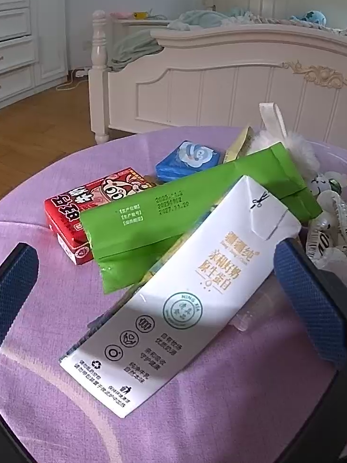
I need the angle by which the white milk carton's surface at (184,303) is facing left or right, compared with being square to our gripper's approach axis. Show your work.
Normal (right, down, forward): [0.05, -0.11, -0.99]
Fingers: [-0.07, -0.48, 0.88]
Result: left by 2 degrees
